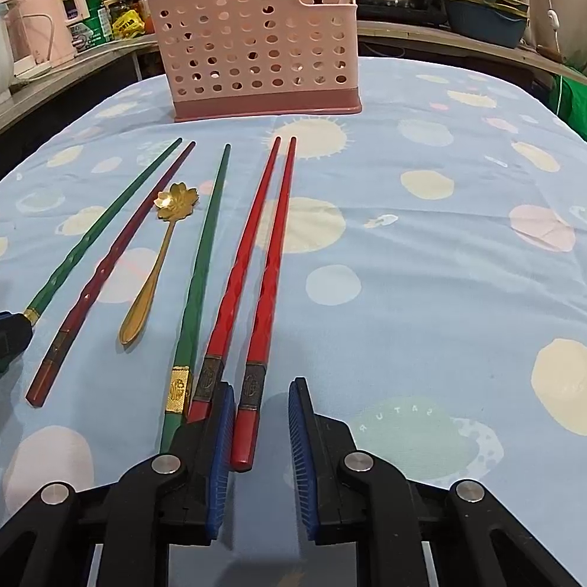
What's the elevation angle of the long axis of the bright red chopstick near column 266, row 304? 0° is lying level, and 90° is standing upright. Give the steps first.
Ends: lower column 238, row 471; upper column 293, row 137
Axis, upper to lower (right, down, forward): [-0.08, 0.73, -0.68]
Up: [-0.06, -0.67, -0.74]
Result: 1°
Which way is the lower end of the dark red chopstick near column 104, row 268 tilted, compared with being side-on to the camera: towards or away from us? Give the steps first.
Ends: lower column 31, row 404; upper column 194, row 142
Axis, upper to lower (right, down, forward): [-0.13, 0.73, -0.67]
Result: towards
